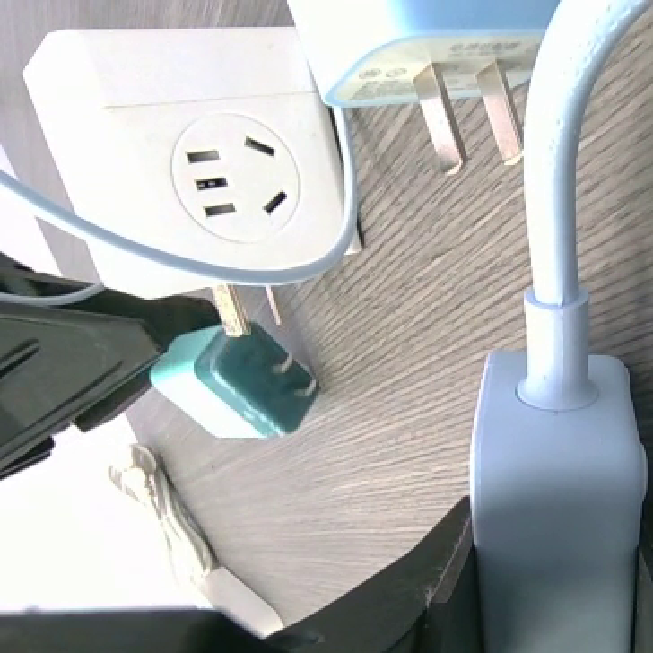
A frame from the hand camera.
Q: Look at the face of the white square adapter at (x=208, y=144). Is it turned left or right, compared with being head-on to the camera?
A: Right
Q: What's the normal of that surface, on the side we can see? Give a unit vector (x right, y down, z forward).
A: [0.37, 0.09, -0.92]
